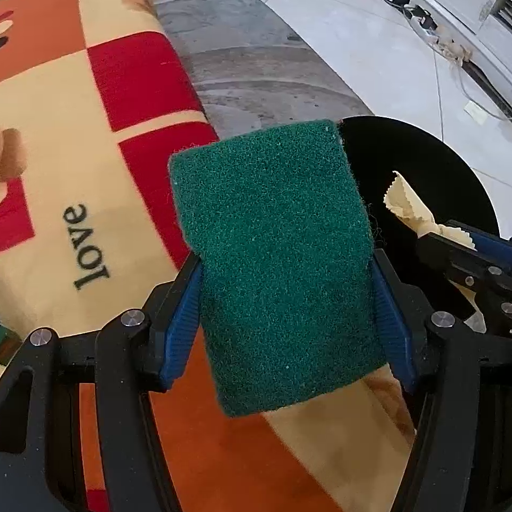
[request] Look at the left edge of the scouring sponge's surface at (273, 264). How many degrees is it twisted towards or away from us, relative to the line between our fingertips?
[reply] 6 deg towards.
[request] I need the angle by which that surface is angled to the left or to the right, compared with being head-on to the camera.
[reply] 4 deg right.
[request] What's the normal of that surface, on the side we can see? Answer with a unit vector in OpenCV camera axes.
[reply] (0.02, -0.03, -1.00)
